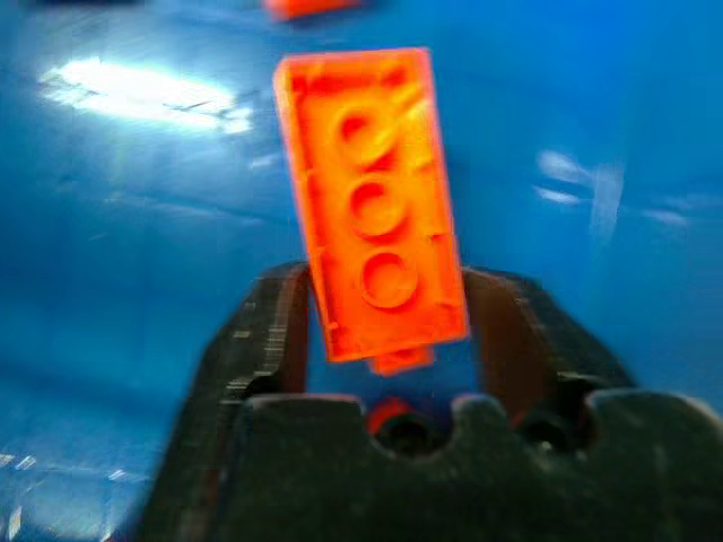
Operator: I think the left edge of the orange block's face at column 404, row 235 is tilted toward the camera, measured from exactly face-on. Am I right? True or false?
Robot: true
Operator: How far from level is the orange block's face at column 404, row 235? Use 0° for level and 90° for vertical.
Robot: 4°
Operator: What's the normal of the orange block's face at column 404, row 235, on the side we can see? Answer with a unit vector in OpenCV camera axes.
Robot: (0.09, 0.10, -0.99)
